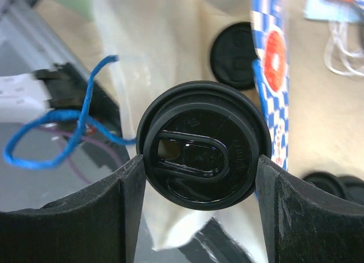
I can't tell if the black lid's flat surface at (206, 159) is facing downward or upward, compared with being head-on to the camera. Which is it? down
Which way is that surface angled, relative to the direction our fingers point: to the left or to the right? left
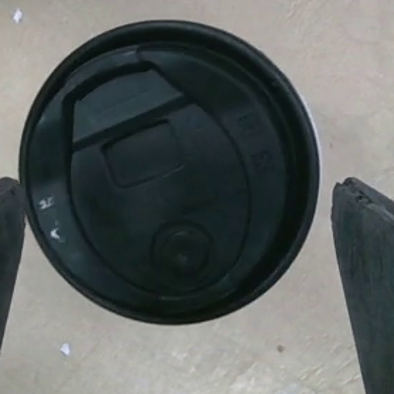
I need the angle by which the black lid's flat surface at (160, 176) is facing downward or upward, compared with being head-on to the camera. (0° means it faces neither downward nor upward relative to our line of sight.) 7° down
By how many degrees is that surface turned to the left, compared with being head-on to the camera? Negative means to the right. 10
